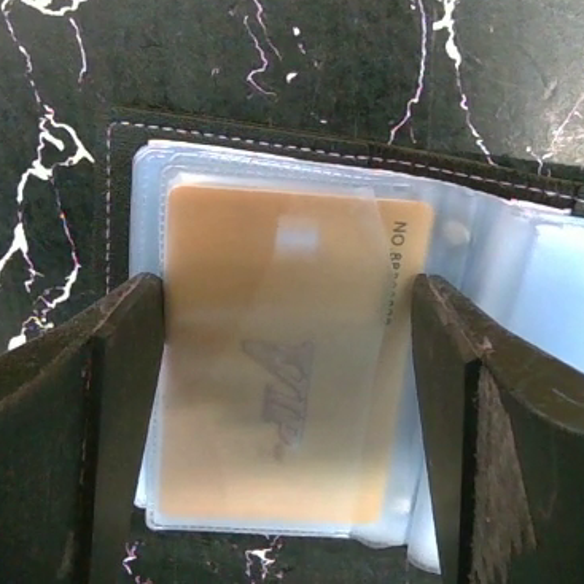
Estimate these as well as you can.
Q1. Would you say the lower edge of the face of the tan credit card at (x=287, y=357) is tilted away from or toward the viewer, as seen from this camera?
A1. away

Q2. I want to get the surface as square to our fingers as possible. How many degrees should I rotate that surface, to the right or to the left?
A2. turn it left by 2°

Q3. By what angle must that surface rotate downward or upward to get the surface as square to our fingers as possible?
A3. turn it down by 30°

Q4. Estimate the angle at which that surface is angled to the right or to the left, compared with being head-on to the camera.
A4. 0°

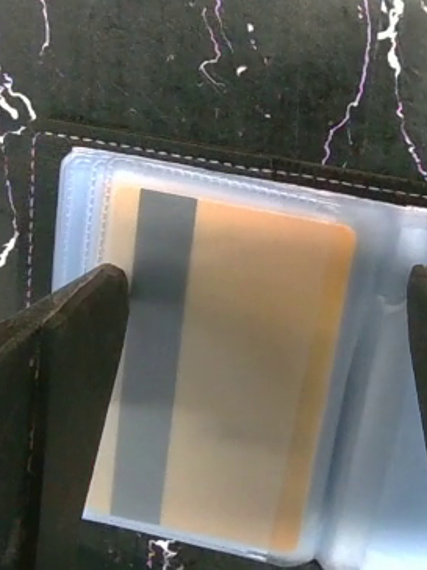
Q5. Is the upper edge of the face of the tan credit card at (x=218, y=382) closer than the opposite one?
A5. yep

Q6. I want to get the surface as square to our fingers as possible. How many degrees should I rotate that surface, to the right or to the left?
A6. turn it right by 5°

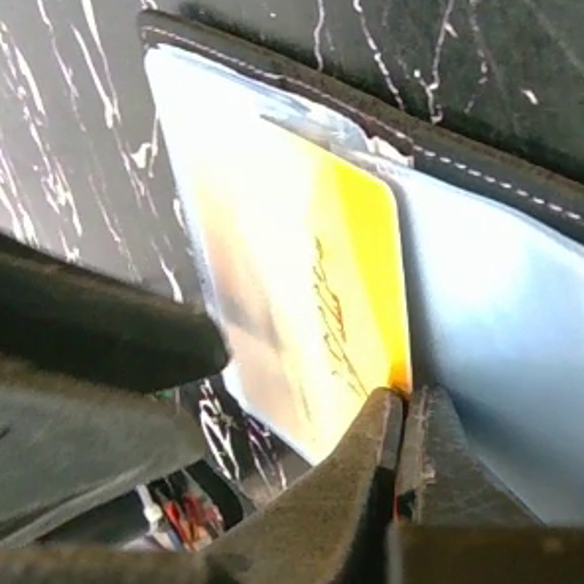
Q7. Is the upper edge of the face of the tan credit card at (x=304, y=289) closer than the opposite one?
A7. yep

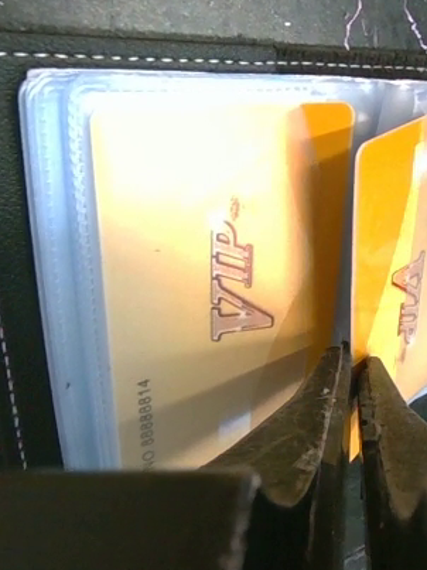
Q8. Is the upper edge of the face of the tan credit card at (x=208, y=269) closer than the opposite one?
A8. yep

